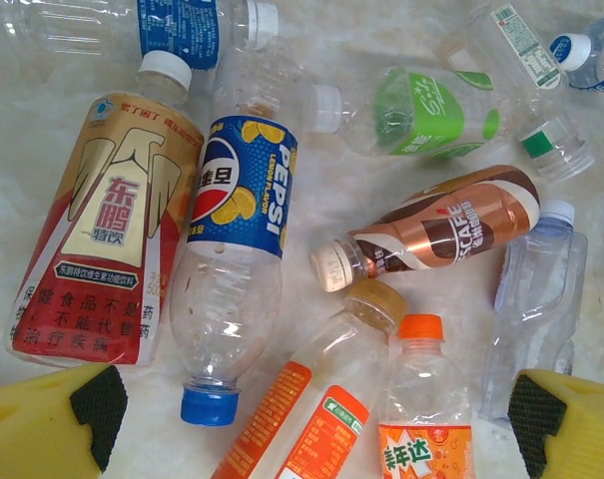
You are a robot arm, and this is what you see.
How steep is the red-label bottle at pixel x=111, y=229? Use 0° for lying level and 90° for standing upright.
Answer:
2 deg
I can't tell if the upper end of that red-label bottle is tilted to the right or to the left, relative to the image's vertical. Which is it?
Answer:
Right
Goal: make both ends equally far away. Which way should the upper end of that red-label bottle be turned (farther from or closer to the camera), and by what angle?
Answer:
Turn it 14 deg closer to the camera
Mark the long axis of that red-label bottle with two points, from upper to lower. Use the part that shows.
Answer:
x=156, y=101 and x=64, y=366
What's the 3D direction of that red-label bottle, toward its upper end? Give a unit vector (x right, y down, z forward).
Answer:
(0.18, -0.94, 0.30)
